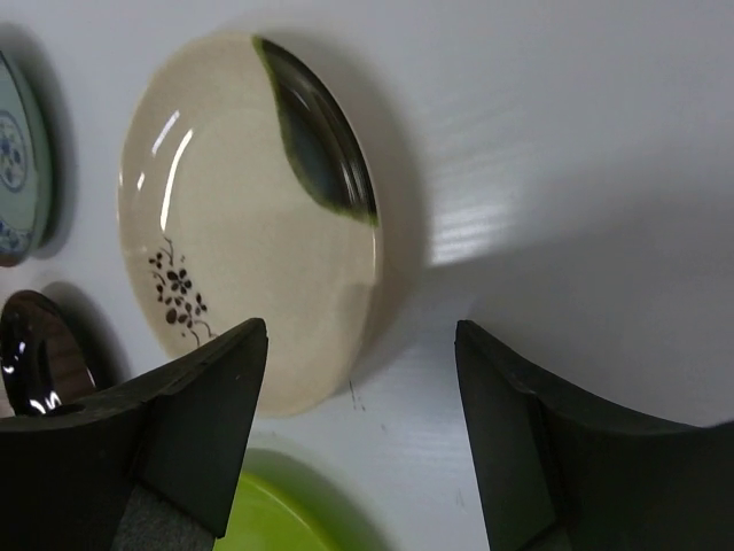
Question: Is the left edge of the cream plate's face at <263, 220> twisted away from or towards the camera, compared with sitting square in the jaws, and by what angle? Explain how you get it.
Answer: Normal (right, down, forward): x=-0.56, y=0.19, z=-0.81
Line between the fingertips: x=1.00, y=0.00, z=-0.03
Result: 32 degrees away

